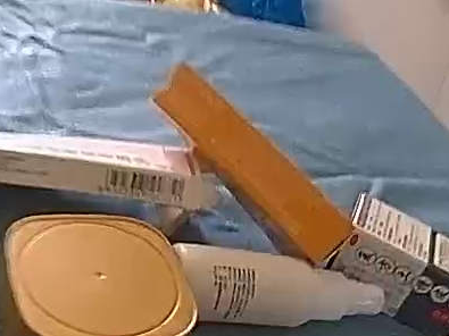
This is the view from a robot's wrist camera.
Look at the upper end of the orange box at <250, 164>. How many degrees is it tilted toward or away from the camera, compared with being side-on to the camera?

Away by 6°

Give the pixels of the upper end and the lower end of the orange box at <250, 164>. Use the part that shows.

<165, 75> and <332, 256>

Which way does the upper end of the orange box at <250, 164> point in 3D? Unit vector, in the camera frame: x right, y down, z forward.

x=-0.67, y=-0.73, z=0.12

